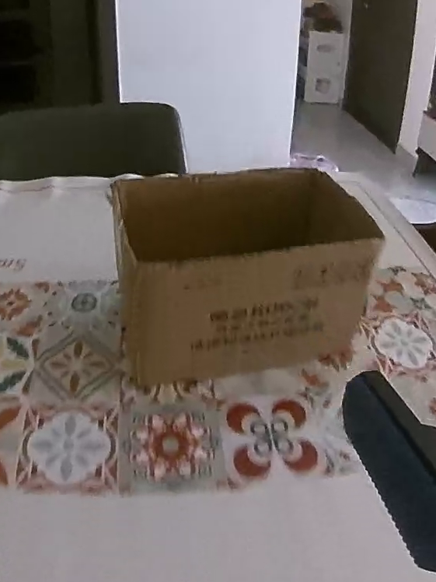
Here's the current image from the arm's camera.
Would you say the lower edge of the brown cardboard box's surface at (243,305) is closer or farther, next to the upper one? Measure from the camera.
farther
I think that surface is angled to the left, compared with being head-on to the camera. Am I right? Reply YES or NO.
NO
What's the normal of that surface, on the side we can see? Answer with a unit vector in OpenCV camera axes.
[0.25, 0.65, -0.72]
